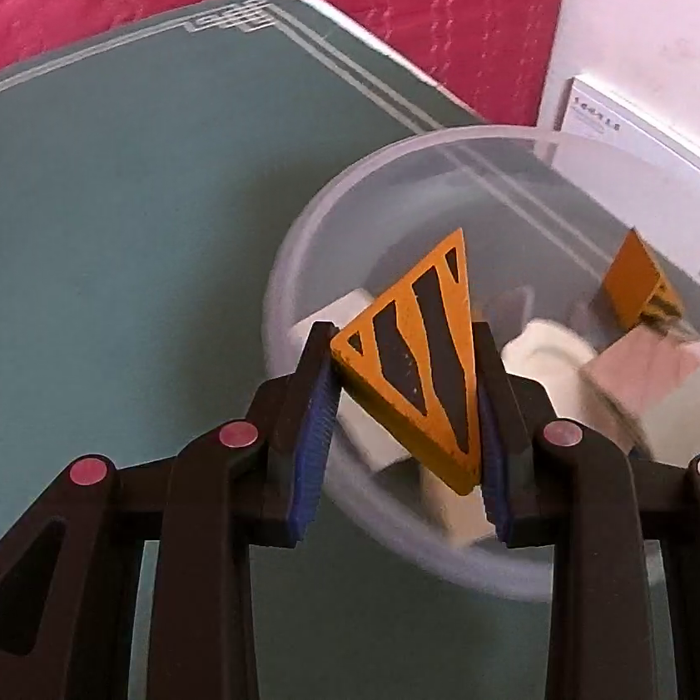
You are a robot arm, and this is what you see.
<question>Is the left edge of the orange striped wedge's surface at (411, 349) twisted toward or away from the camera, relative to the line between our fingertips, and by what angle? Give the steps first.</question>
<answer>Normal (right, down, forward): (-0.04, -0.38, -0.92)
Line between the fingertips: (1.00, 0.02, -0.09)
Result: 2° toward</answer>
